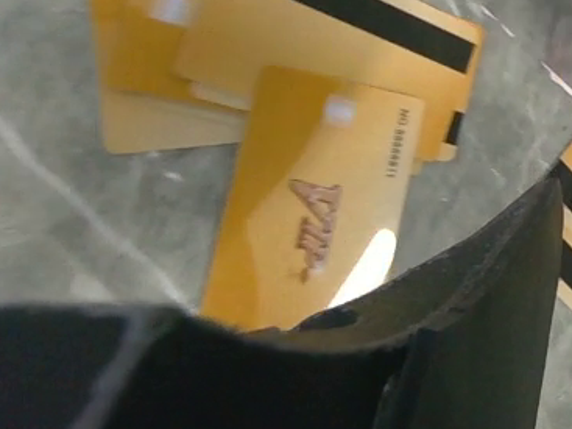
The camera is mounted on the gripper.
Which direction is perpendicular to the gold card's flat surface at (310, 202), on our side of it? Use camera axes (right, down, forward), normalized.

[0.17, 0.13, -0.98]

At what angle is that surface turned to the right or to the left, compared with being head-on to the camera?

right by 11 deg

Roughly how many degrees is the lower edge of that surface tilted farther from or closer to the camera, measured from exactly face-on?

farther by 7 deg

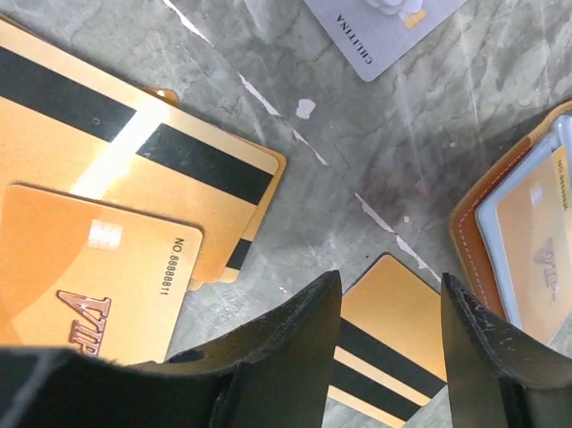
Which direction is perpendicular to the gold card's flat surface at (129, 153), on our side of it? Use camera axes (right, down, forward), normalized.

[0.09, 0.35, -0.93]

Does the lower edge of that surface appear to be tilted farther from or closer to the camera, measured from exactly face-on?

farther

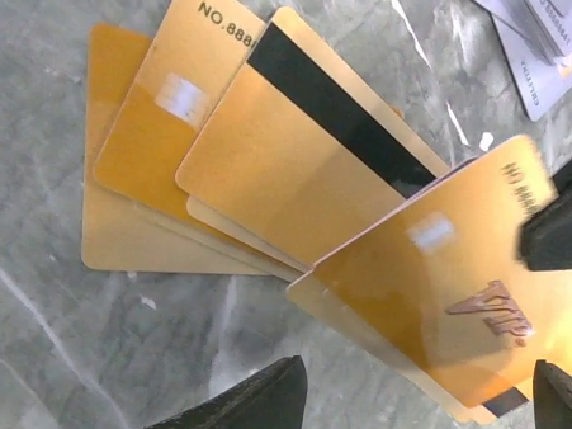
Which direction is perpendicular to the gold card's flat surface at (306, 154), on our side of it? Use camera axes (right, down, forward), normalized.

[0.44, 0.08, -0.89]

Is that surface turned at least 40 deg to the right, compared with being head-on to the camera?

no

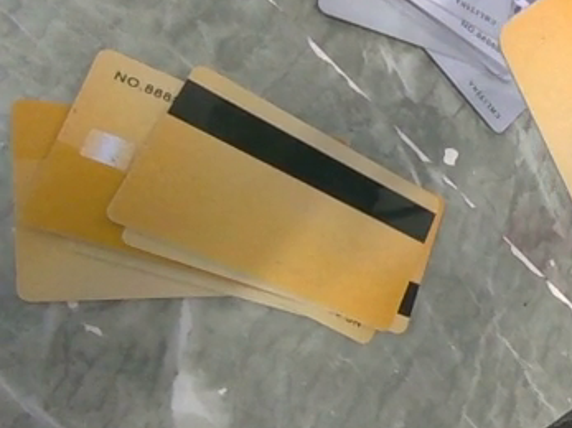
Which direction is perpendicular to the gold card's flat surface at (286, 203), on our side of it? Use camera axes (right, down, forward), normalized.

[0.31, -0.19, -0.93]

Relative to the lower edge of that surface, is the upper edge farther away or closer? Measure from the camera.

farther away

